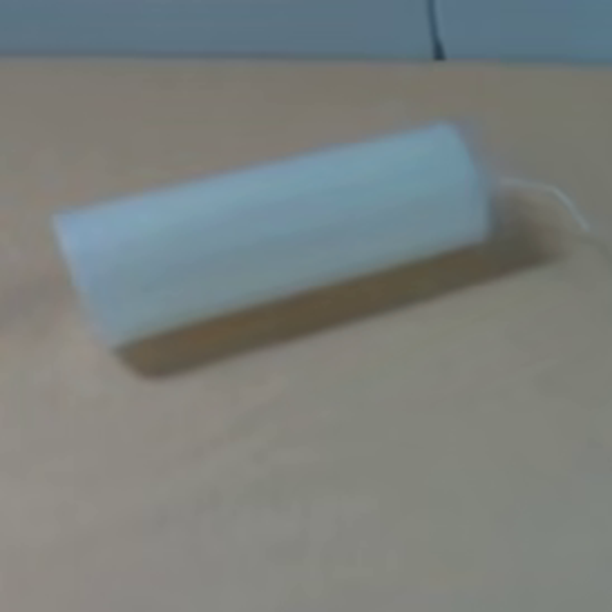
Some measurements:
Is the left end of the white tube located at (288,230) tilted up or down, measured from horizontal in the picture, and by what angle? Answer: 15 deg down.
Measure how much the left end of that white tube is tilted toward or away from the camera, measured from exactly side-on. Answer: 7 deg toward.
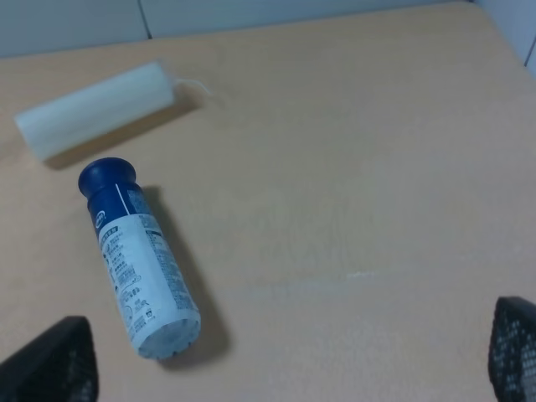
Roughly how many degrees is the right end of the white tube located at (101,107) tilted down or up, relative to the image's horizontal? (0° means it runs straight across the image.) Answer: 22 deg up.
